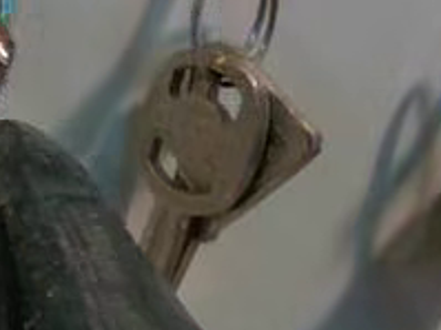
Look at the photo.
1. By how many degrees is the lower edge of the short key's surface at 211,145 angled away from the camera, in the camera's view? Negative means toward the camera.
5
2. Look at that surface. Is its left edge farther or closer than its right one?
farther
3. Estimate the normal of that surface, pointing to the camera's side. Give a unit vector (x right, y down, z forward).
x=-0.47, y=0.09, z=-0.88
